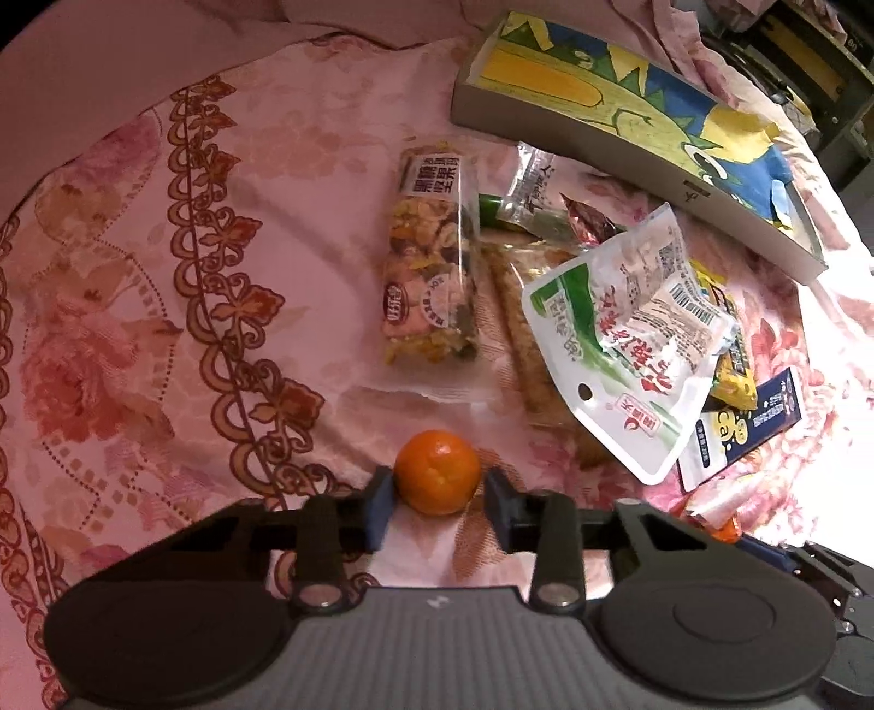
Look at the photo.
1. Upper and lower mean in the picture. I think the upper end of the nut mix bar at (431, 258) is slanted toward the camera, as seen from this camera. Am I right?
No.
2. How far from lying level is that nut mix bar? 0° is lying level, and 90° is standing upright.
3°.
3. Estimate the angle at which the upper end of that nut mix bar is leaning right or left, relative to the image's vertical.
Right by 6°.
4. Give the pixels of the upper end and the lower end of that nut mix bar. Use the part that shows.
(443, 153) and (420, 364)
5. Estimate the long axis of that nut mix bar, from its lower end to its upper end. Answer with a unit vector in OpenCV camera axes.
x=0.08, y=-0.94, z=0.32
